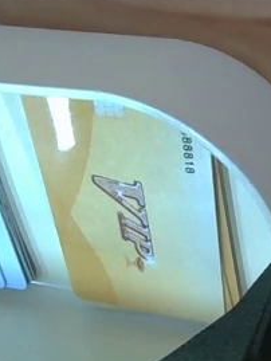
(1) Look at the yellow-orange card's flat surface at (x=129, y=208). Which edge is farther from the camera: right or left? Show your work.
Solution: Normal (right, down, forward): x=-0.47, y=0.51, z=-0.72
Result: left
